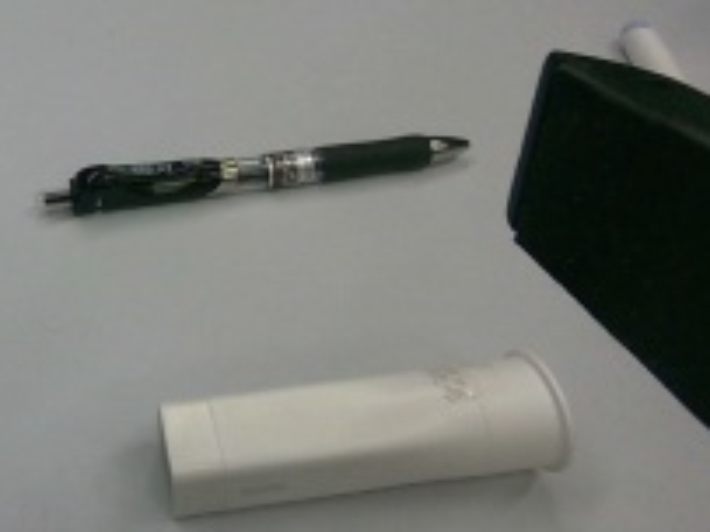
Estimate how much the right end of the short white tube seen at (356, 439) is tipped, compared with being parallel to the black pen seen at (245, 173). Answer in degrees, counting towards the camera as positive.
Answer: 6
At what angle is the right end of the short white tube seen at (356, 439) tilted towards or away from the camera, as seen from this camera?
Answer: Away by 16°.
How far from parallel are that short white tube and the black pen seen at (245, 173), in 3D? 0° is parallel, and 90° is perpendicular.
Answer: 6°.
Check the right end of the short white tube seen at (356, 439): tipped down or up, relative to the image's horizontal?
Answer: Up.
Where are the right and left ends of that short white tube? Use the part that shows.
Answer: (569, 409) and (166, 466)
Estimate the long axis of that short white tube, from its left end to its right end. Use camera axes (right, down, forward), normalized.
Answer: [0.94, -0.17, 0.30]
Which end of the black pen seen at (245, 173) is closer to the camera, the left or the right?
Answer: Left.
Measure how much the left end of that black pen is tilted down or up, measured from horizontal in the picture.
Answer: Down by 6°.
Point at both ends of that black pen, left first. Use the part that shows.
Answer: (42, 195) and (468, 148)
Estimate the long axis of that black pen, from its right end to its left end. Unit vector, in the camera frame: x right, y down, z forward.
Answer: [-0.91, 0.15, -0.39]
